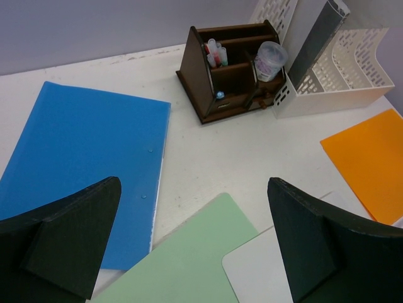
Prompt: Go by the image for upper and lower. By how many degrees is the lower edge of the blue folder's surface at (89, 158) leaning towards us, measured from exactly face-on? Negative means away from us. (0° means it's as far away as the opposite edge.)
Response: 25

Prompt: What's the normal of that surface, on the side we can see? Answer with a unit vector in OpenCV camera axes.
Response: [0.21, -0.43, -0.87]

